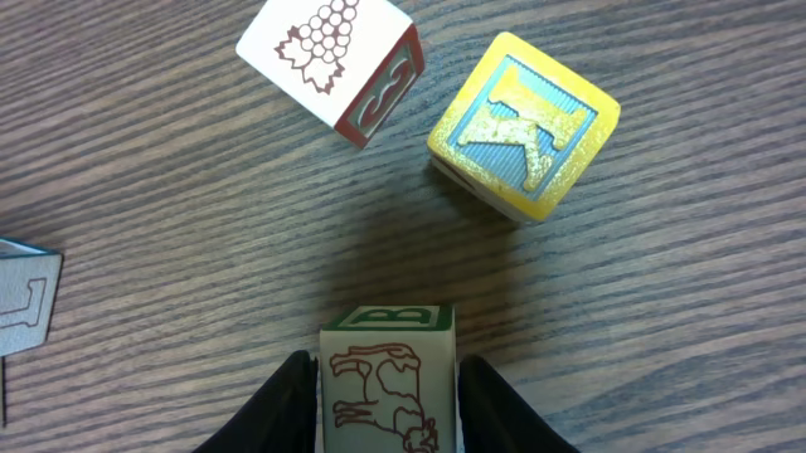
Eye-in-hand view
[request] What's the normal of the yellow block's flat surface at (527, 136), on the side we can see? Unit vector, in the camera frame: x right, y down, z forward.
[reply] (-0.12, 0.02, -0.99)
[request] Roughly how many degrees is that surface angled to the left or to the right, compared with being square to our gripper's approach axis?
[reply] 8° left
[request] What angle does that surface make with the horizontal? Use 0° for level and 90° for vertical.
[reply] 1°
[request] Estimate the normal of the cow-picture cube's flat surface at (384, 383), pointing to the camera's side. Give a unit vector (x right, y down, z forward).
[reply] (-0.06, -0.05, -1.00)
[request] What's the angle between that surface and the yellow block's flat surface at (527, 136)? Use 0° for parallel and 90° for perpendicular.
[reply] 5°
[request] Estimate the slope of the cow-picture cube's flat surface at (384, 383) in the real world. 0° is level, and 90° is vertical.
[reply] 5°
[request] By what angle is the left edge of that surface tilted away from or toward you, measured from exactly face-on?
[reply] 6° away
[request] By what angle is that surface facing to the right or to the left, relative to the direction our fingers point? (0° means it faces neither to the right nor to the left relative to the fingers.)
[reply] 4° left
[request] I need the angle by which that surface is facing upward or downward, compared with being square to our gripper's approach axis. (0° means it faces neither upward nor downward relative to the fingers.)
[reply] 28° up
